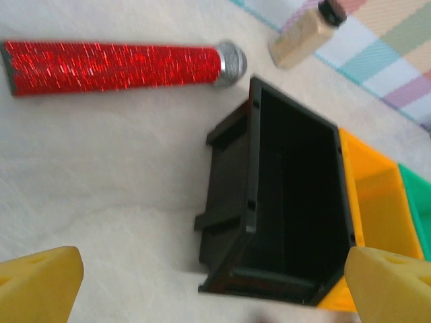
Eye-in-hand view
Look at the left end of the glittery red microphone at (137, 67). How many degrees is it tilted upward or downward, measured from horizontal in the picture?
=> 1° down
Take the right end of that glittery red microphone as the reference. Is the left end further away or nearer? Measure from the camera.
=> nearer
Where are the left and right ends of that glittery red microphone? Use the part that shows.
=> (5, 69) and (246, 66)
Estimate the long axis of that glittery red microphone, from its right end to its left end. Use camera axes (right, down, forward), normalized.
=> [-0.77, 0.22, -0.60]
